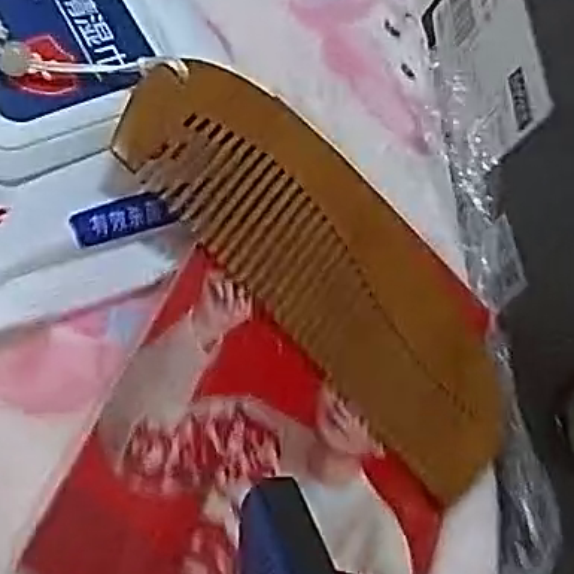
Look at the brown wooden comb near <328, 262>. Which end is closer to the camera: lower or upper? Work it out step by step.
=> Ends: lower <499, 460>; upper <148, 70>
Axis, upper to lower (right, down, forward): [0.66, 0.70, 0.27]
Result: the upper end
